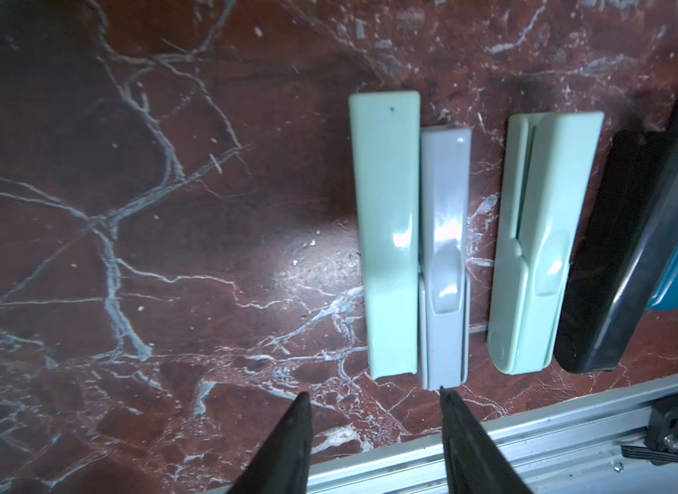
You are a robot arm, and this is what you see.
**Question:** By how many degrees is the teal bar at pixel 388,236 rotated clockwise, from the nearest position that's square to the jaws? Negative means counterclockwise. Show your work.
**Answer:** Ends: upper 383,92; lower 393,377
Axis, lower to upper (right, down, forward): [-0.11, -0.91, -0.40]
Fingers: [0.12, -0.46, 0.88]
Result: -3

